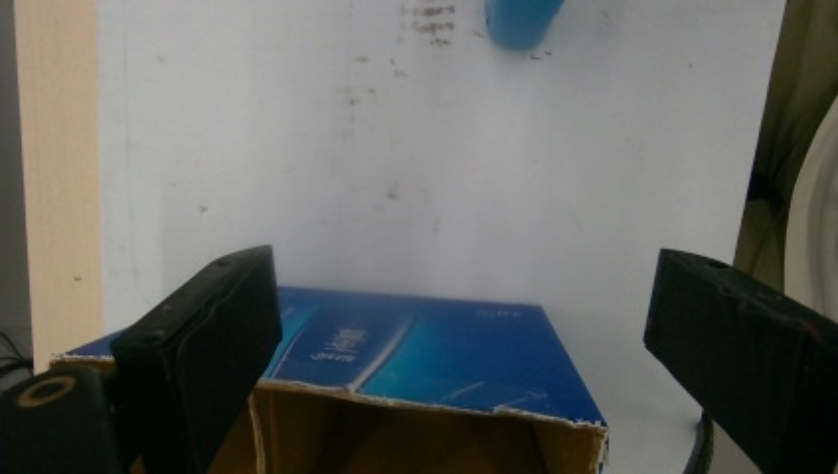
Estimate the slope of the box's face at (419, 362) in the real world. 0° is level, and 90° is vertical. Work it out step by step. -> Normal (right, down, forward): (0.06, -0.99, -0.14)
Up: (-0.09, 0.13, -0.99)
Result: 90 degrees
